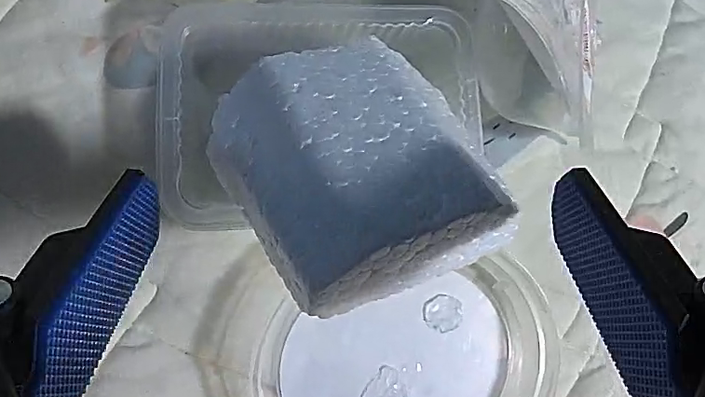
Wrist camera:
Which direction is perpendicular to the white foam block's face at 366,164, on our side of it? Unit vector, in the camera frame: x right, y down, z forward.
x=0.15, y=-0.37, z=-0.92
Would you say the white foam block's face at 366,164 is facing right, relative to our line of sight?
Yes
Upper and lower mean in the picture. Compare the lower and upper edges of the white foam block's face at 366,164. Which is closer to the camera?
The lower edge
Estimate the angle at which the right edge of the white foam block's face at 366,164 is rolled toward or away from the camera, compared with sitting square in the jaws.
8 degrees away from the camera
